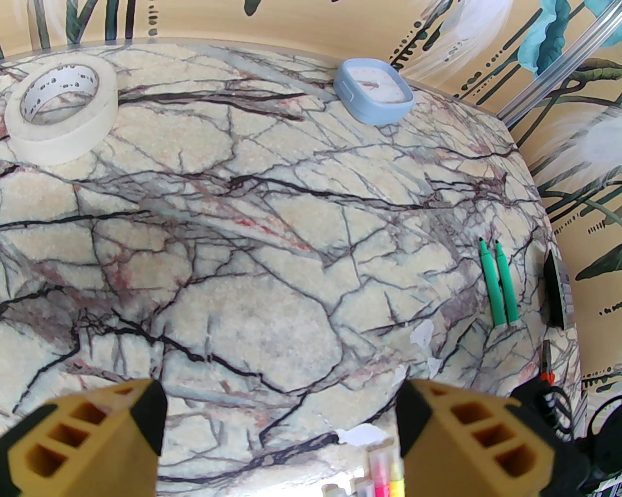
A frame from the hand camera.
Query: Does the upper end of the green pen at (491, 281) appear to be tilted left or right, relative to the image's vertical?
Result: left
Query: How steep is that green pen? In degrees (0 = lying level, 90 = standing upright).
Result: 0°
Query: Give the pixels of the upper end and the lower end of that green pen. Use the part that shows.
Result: (480, 237) and (501, 325)
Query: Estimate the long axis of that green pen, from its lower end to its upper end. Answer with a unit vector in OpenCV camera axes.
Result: (-0.16, -0.93, 0.32)
